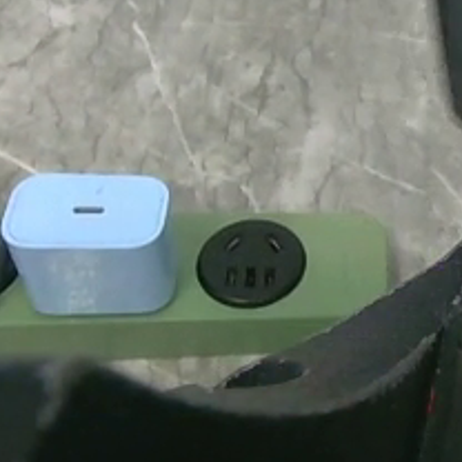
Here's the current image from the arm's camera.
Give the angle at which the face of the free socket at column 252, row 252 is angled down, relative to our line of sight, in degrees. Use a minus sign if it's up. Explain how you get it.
Normal (right, down, forward): (-0.05, -0.53, -0.85)
Result: -31
